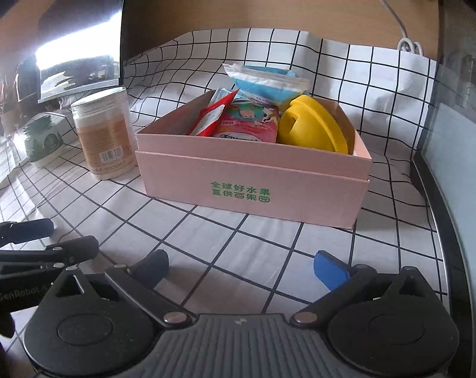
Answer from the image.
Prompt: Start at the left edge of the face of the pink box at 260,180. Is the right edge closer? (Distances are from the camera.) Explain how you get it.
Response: Normal (right, down, forward): x=-0.24, y=0.54, z=-0.81
Result: Yes.

